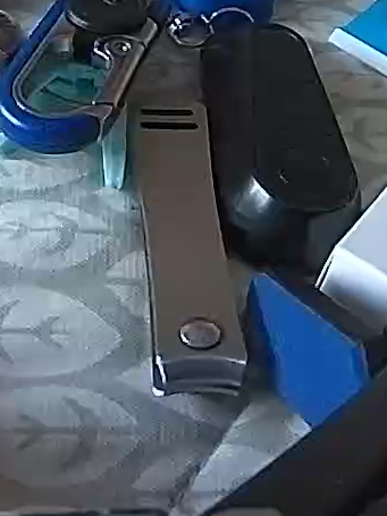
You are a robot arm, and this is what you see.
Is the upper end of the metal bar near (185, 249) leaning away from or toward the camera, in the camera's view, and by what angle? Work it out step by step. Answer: Ends: upper (163, 101); lower (204, 397)
Axis, lower to upper (right, down, forward): (-0.11, -0.72, 0.68)
Result: 45° away.
